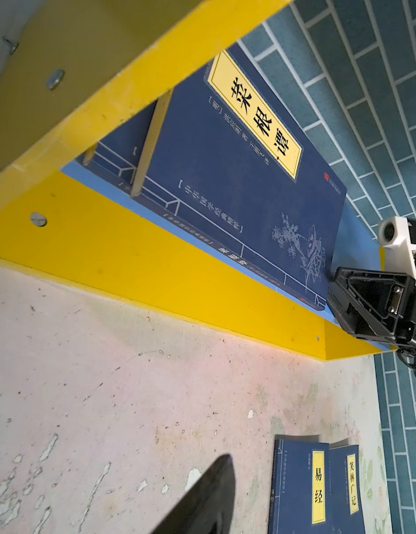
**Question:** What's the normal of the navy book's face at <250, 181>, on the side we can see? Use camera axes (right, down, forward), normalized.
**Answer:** (0.61, -0.06, -0.79)

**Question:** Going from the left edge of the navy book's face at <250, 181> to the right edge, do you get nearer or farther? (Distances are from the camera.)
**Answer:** farther

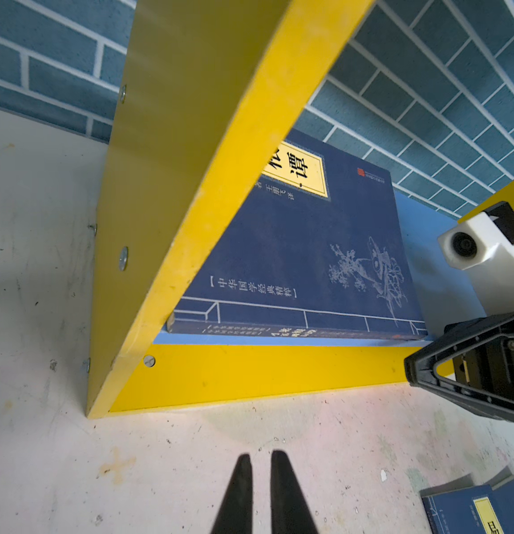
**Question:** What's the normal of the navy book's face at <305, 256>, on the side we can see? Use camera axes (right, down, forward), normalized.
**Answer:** (0.52, -0.39, -0.76)

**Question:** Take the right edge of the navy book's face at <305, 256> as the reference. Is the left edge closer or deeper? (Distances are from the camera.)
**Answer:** closer

